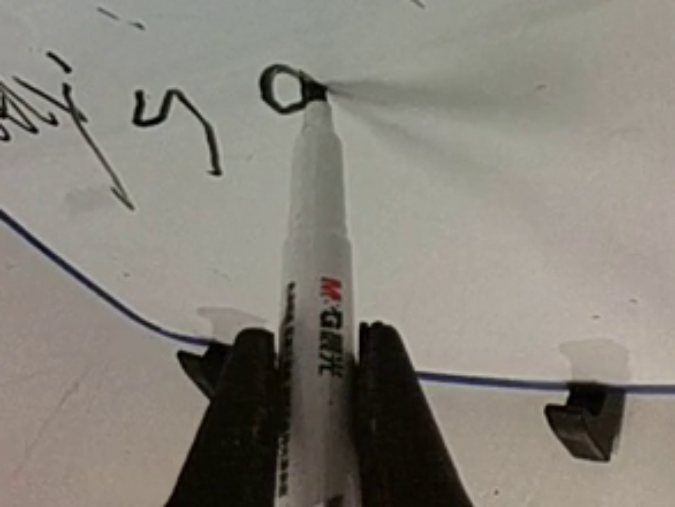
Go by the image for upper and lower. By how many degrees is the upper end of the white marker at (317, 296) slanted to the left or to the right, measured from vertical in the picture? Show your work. Ends: upper (321, 86); lower (313, 506)
Result: 1° to the right
